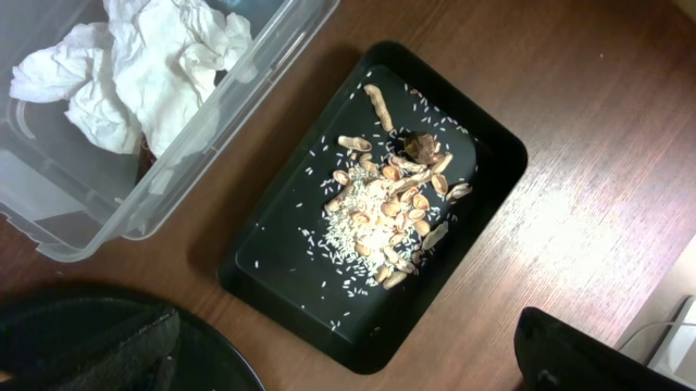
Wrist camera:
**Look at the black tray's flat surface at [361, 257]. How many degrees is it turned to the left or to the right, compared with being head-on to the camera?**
7 deg to the right.

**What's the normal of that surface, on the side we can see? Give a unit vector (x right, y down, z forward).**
(0.07, 0.06, -1.00)

